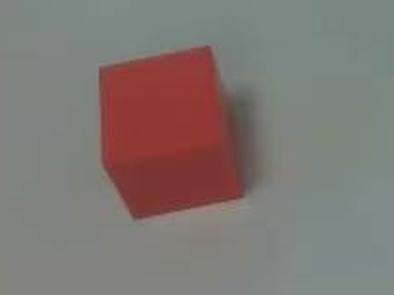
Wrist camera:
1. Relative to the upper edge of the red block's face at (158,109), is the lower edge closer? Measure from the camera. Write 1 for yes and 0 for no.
1
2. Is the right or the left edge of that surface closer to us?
The right edge.
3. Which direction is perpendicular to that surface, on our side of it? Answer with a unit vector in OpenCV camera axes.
(-0.19, -0.45, -0.87)
